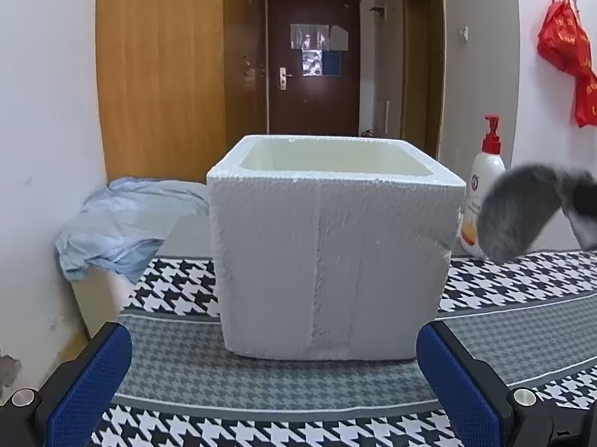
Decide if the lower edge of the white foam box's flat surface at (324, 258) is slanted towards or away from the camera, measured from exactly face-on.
away from the camera
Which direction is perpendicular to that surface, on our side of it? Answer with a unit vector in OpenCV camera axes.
[-0.01, 0.40, -0.92]
